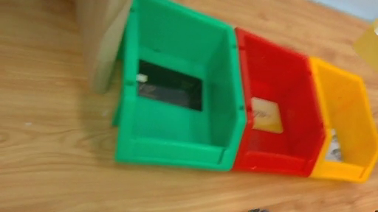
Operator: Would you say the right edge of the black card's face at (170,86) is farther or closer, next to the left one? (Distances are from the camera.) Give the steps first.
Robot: Normal (right, down, forward): (0.33, -0.49, -0.80)
Result: Farther
